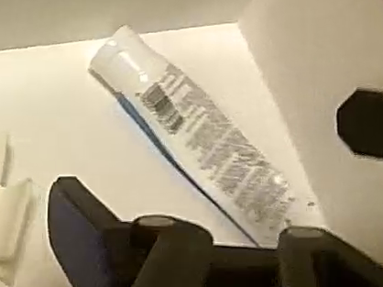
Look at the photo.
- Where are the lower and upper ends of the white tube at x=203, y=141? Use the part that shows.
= x=296, y=242 and x=105, y=42
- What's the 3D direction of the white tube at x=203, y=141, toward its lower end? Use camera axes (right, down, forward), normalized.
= x=0.69, y=0.69, z=0.22
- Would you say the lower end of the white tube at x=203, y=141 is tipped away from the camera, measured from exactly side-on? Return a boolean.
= true
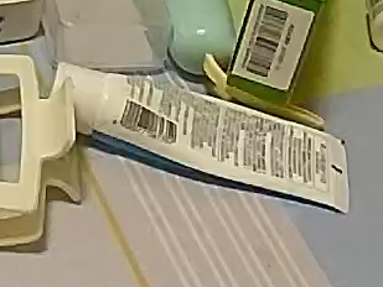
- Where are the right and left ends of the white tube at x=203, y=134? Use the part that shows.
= x=357, y=178 and x=49, y=92
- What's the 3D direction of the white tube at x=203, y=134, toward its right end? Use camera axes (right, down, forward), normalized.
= x=0.93, y=0.25, z=0.28
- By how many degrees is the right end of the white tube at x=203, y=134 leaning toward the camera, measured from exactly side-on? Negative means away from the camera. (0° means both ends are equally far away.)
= -17
